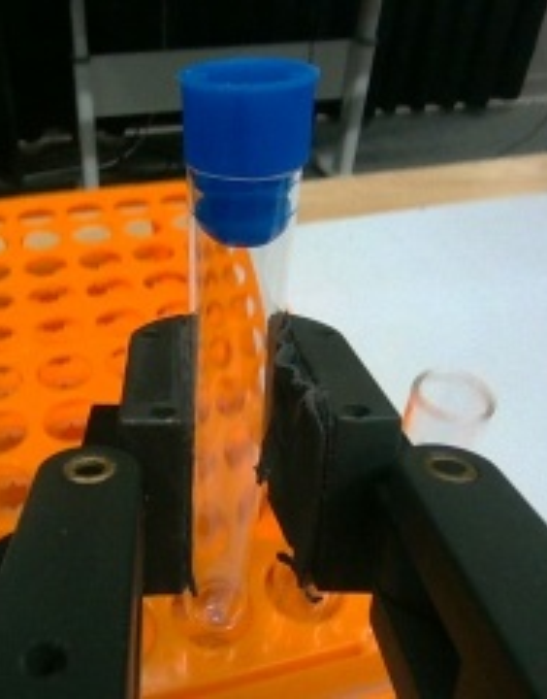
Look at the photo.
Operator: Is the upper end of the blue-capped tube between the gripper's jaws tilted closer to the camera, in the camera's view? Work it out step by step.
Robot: Ends: upper <252, 58>; lower <214, 634>
Axis, lower to upper (right, down, forward): (0.09, -0.85, -0.51)
Result: Yes
